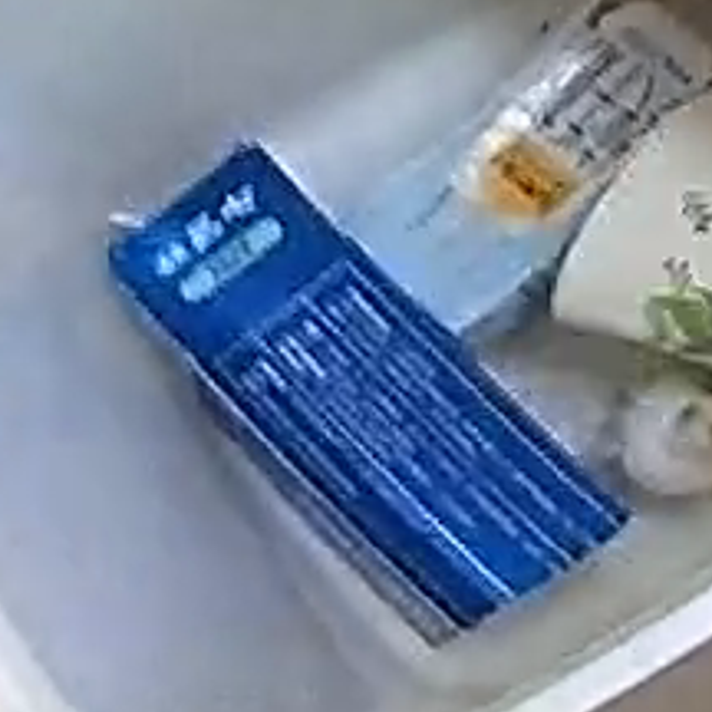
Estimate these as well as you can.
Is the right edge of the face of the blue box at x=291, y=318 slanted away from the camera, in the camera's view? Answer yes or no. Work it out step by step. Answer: Normal (right, down, forward): [-0.17, 0.03, -0.99]
Result: no
